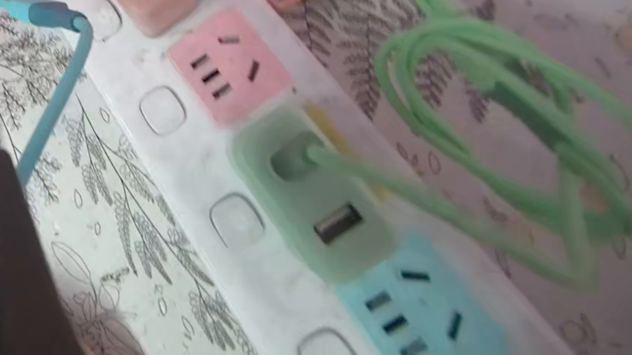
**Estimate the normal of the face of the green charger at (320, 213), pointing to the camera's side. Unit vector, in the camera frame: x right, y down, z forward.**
[0.15, 0.02, -0.99]

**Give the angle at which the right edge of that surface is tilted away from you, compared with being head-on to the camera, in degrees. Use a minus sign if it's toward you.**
9

